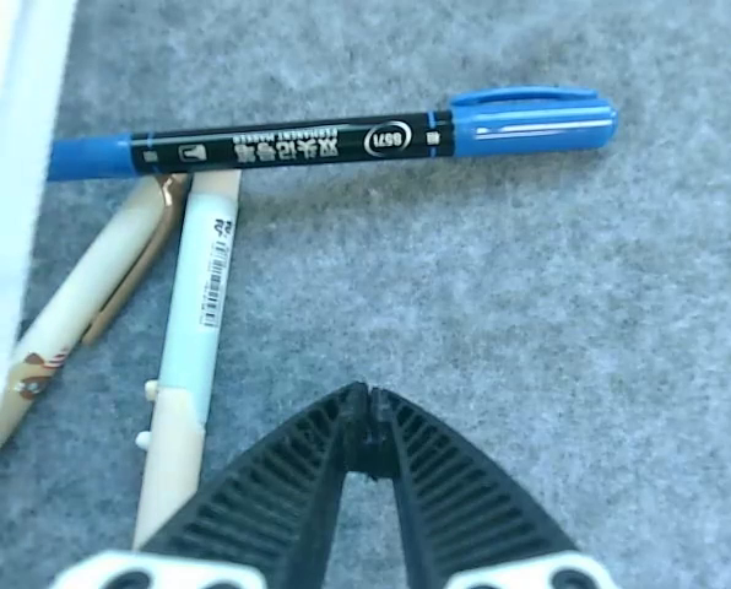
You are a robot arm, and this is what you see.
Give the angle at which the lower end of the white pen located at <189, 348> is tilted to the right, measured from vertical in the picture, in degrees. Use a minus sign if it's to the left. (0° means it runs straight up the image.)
-8
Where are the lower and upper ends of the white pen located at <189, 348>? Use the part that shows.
<159, 547> and <216, 166>
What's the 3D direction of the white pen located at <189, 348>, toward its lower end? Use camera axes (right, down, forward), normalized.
[-0.11, 0.99, -0.13]
